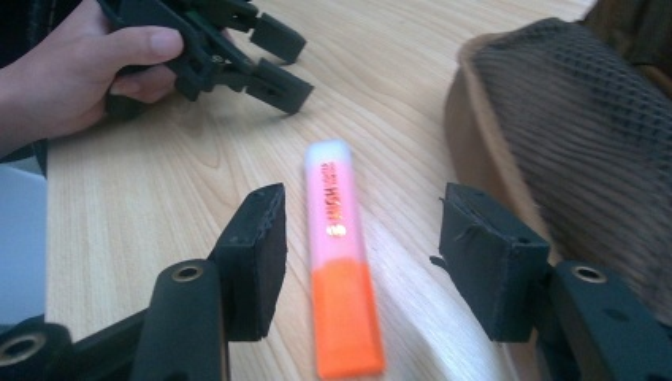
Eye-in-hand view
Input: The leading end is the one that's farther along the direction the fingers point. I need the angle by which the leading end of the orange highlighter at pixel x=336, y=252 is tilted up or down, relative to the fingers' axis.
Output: 29° up
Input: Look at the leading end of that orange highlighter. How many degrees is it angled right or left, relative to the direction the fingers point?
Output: 6° left
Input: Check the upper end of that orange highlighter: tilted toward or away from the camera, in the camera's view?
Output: away from the camera
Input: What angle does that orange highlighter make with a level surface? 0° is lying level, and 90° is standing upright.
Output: 0°
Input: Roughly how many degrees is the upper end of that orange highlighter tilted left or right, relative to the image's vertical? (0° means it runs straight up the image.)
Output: 6° left
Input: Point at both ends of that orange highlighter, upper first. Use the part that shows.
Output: x=324, y=141 and x=350, y=376
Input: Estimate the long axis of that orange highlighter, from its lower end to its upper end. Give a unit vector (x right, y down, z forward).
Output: x=-0.09, y=-0.73, z=0.67
